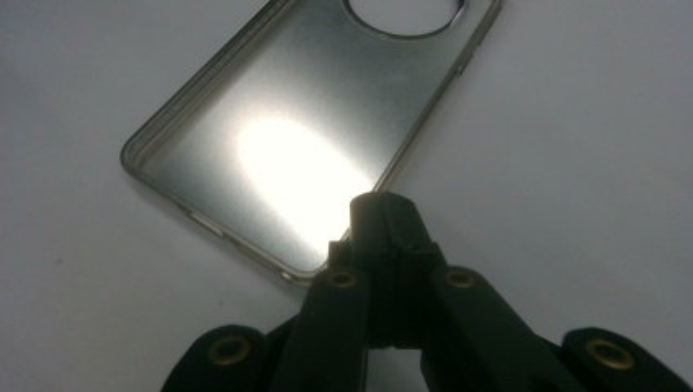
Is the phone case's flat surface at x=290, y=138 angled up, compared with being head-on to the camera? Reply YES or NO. YES
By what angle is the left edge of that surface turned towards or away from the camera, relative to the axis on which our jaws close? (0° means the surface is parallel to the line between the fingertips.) towards by 1 deg
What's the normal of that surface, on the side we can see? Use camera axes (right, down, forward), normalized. [0.03, -0.42, -0.91]
